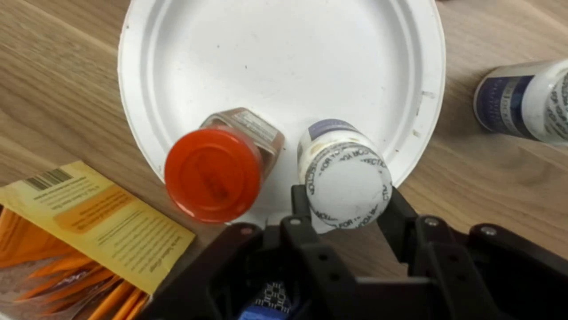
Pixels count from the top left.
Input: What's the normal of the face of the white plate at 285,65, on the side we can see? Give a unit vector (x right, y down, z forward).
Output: (-0.07, 0.19, -0.98)
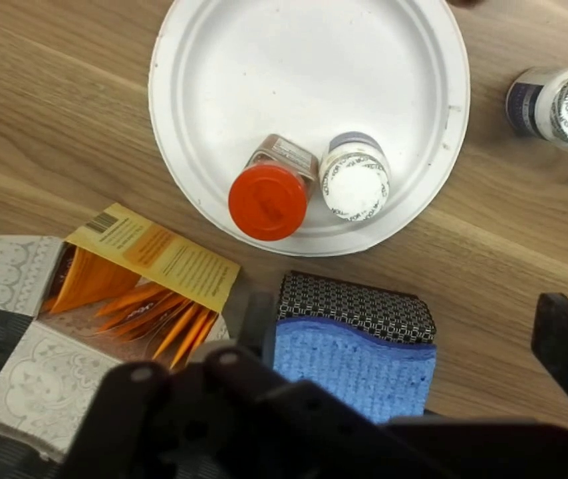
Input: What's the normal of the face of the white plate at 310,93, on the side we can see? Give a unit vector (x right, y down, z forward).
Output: (-0.10, 0.33, -0.94)
